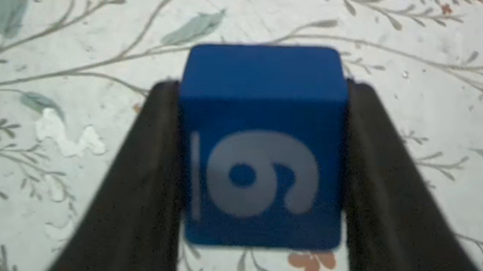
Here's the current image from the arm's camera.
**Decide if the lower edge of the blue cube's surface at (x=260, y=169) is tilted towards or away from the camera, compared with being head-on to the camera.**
Away from the camera.

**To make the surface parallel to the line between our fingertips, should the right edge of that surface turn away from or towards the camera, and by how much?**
Turn it 2 deg away from the camera.

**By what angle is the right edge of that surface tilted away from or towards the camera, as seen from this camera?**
2 deg towards the camera.

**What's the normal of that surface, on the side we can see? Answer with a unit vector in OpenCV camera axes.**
(-0.06, 0.58, -0.81)

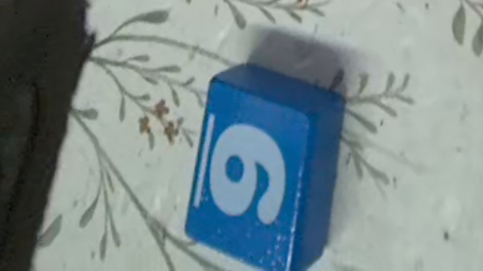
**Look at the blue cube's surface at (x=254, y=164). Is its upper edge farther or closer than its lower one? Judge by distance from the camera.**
Closer.

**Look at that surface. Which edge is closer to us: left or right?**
The right edge.

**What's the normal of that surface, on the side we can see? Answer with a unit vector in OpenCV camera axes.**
(-0.57, 0.20, -0.80)

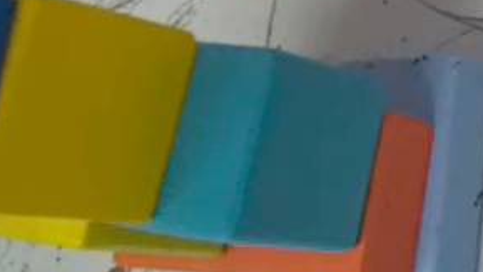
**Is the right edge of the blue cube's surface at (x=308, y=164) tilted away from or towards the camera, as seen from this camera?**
Away from the camera.

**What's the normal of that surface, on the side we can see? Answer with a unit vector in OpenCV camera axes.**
(0.69, 0.08, -0.72)

